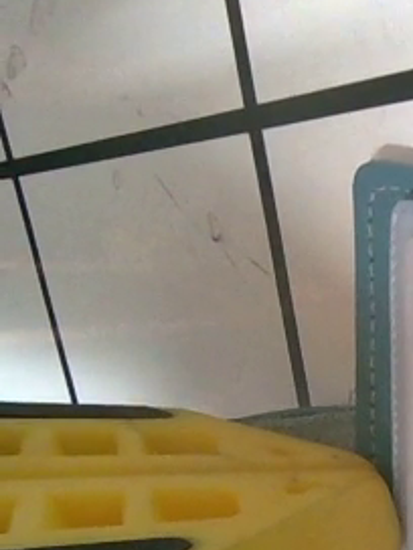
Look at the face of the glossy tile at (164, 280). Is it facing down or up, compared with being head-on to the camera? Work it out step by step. Normal (right, down, forward): x=-0.87, y=0.15, z=-0.47
Result: down
